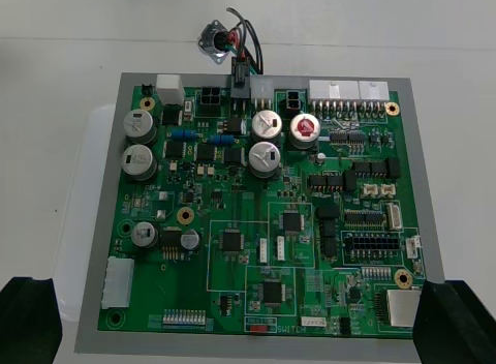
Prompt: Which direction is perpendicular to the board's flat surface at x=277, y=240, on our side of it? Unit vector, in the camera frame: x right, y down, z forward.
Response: (0.00, -0.23, -0.97)

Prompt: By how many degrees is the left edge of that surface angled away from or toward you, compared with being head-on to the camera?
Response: Toward by 4 deg

